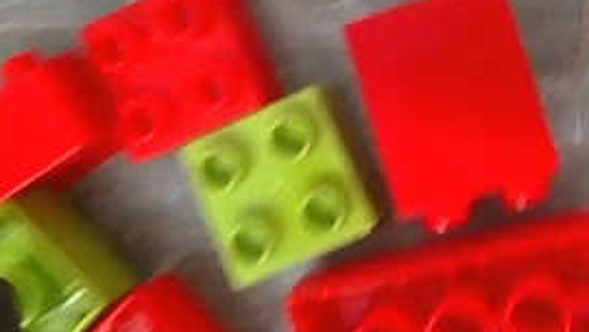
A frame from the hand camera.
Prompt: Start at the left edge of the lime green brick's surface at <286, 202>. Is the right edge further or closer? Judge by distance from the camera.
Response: Closer

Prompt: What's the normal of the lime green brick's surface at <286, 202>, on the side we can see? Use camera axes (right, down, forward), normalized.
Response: x=-0.23, y=0.14, z=-0.96

